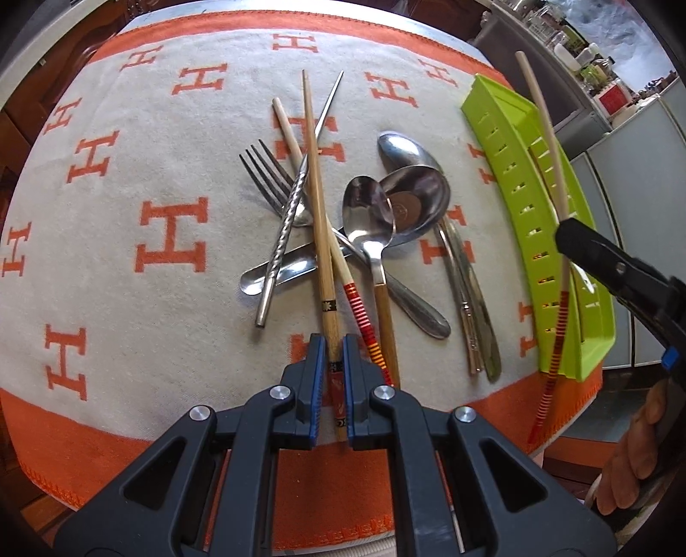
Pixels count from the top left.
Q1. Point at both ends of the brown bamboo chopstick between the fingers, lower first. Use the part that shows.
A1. x=344, y=440 and x=305, y=69

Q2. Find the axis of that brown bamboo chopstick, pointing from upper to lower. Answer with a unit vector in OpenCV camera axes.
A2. [0.12, 0.97, -0.20]

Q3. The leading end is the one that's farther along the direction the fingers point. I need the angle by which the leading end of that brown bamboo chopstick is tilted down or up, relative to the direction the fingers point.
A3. up by 61°

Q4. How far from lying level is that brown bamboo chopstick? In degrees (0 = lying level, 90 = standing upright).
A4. 1°

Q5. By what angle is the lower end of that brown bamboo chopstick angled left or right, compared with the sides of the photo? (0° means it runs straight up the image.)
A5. right by 6°

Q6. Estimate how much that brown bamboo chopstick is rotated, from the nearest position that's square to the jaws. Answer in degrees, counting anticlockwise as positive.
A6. 8

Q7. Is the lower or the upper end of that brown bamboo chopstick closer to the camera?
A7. the lower end

